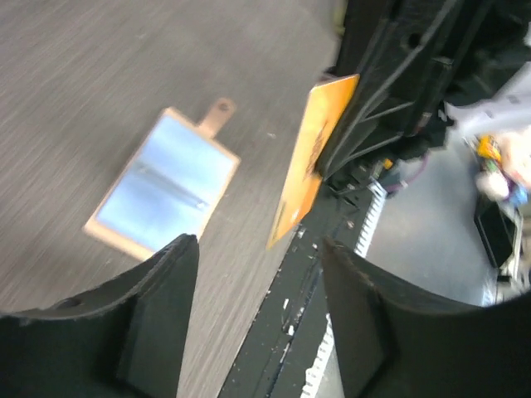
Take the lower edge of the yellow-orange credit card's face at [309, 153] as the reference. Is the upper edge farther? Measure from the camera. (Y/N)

N

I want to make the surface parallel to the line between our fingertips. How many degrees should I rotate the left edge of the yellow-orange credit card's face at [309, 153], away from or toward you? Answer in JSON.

{"turn": "away", "degrees": 54}

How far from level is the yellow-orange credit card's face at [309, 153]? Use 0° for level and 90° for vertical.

48 degrees

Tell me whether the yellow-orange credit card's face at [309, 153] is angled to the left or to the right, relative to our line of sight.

right

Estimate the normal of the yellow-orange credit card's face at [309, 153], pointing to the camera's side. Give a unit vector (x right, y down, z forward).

(0.81, 0.44, -0.38)

